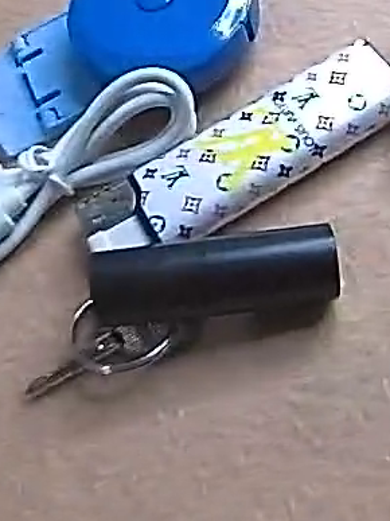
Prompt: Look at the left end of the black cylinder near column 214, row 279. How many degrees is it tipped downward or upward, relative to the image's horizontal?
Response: down by 7 degrees

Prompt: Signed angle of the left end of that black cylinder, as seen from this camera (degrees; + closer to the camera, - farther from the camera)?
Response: -2

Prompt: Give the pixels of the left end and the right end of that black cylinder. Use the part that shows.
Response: column 89, row 293 and column 338, row 261

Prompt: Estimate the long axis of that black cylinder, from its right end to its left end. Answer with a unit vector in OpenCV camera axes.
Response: x=-0.99, y=0.13, z=0.06

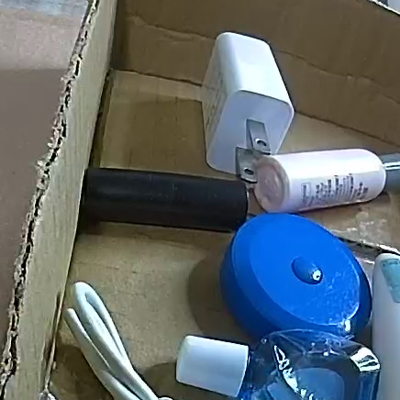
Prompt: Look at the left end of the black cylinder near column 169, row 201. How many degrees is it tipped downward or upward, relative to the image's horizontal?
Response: up by 6 degrees

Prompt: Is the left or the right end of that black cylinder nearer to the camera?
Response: left

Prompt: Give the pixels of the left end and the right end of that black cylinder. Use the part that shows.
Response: column 81, row 193 and column 257, row 211

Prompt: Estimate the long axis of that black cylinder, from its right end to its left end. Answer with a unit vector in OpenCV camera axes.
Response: x=-0.96, y=-0.09, z=-0.27

